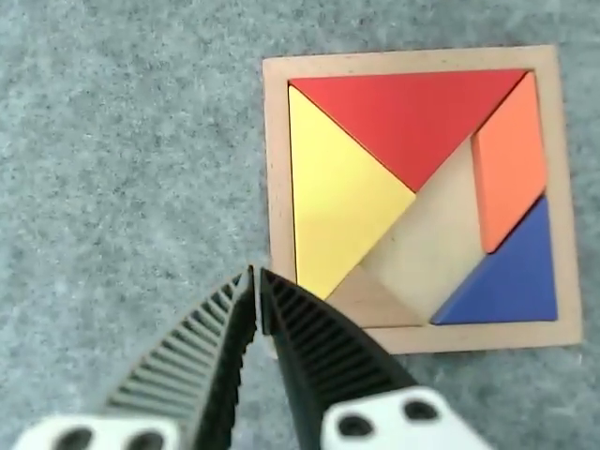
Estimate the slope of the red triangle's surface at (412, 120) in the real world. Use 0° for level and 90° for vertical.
1 degree
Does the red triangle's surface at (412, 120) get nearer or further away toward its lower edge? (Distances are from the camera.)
nearer
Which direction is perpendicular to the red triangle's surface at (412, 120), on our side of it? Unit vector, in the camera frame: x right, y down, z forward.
[0.02, -0.08, -1.00]
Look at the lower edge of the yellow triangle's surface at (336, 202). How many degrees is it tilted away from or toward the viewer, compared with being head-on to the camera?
toward by 8 degrees
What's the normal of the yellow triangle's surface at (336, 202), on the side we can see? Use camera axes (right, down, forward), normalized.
[0.00, -0.08, -1.00]
